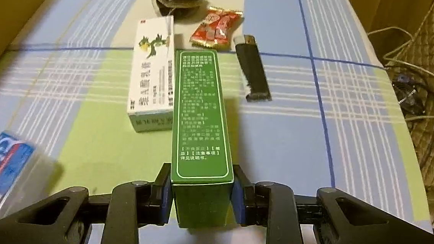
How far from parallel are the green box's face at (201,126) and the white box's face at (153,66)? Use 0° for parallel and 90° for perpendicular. 5 deg
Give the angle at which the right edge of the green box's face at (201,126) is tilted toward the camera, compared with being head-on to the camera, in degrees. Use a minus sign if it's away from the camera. 0
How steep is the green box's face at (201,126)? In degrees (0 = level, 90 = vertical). 5 deg
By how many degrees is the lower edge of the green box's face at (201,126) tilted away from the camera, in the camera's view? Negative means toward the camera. -38
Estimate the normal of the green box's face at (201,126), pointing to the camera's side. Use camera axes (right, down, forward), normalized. x=0.04, y=-0.63, z=-0.78
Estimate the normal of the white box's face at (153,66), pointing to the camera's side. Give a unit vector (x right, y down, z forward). x=0.00, y=-0.56, z=-0.83
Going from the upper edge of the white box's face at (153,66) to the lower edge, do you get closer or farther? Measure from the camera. closer
